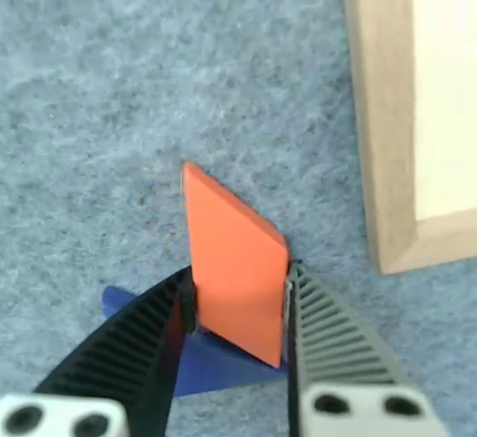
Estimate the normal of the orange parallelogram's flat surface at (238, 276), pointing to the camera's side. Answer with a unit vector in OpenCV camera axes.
(-0.02, 0.50, -0.87)
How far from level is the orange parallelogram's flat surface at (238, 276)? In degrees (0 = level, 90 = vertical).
6 degrees.
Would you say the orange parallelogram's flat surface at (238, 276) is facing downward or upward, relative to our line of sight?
Down.
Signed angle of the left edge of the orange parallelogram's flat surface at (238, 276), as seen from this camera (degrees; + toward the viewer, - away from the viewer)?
-2
